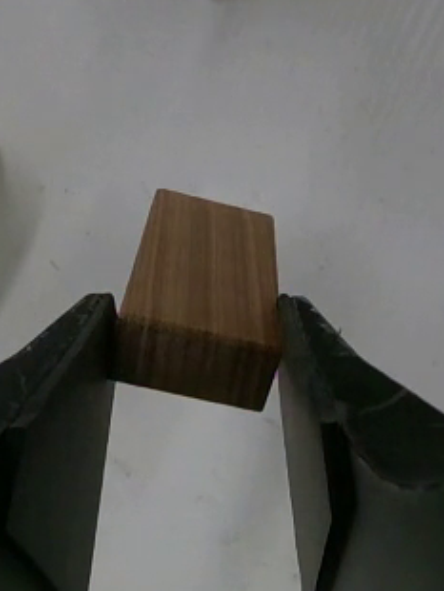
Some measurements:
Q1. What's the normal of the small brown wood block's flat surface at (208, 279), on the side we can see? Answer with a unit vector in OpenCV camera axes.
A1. (0.21, -0.83, -0.51)

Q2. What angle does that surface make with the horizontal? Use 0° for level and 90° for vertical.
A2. 78°

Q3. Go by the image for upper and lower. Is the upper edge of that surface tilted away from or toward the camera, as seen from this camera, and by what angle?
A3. 59° away

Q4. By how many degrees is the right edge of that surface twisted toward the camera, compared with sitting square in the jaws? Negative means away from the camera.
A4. -12

